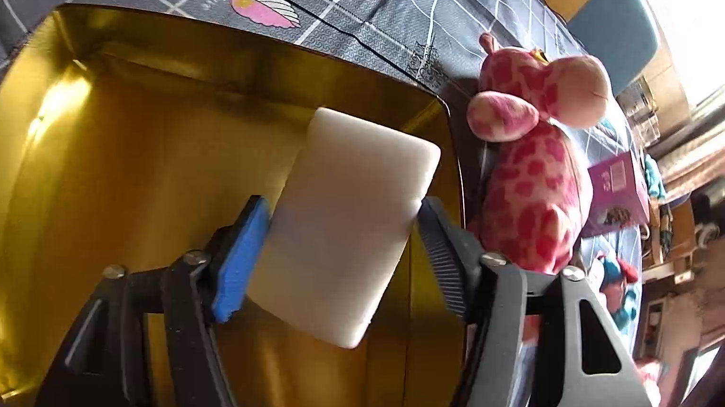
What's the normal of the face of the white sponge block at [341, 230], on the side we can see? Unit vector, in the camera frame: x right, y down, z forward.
(-0.08, -0.06, -1.00)

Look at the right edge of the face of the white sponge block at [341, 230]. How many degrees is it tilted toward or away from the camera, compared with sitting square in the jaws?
9° toward the camera

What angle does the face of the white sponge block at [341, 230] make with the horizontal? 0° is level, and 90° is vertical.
31°

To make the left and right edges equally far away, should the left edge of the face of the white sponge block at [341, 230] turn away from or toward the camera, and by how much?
turn it 8° toward the camera

